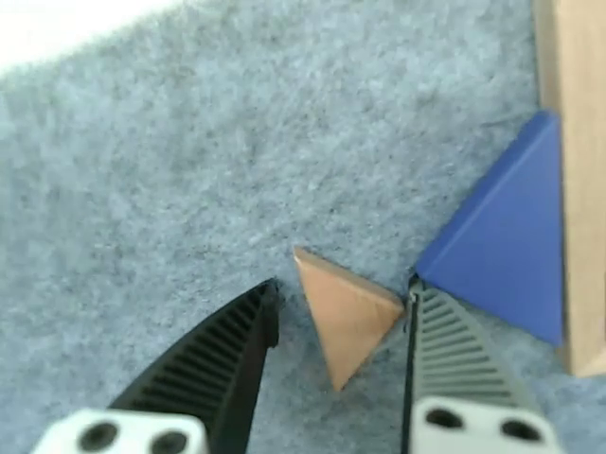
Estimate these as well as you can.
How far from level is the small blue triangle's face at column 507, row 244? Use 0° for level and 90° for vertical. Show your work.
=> Normal (right, down, forward): x=-0.03, y=0.42, z=-0.91
Up: x=0.00, y=0.44, z=-0.90
Result: 2°.
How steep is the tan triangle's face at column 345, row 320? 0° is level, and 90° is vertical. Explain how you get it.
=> Normal (right, down, forward): x=-0.05, y=0.43, z=-0.90
Up: x=0.00, y=0.44, z=-0.90
Result: 3°.
